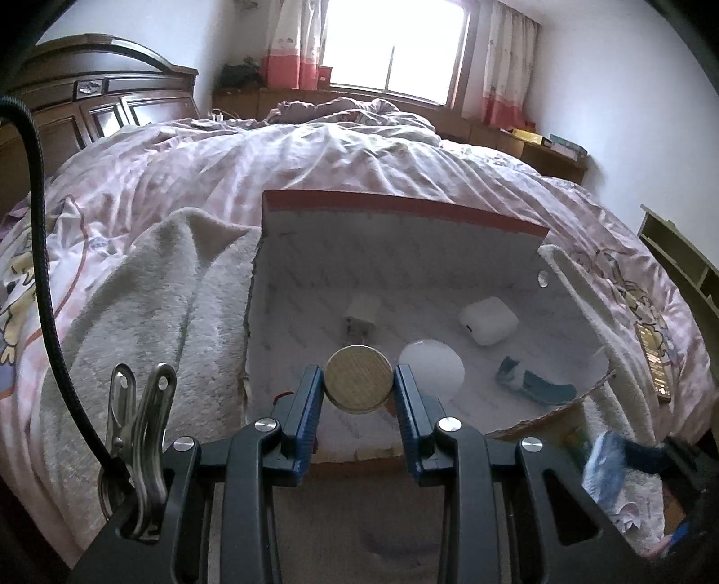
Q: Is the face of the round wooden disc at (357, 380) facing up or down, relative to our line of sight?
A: Up.
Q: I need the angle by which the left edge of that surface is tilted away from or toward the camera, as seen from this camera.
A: 2 deg away.
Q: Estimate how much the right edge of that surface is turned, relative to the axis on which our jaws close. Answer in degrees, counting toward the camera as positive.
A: 2
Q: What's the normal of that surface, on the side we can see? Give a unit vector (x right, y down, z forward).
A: x=-0.03, y=-0.61, z=-0.80
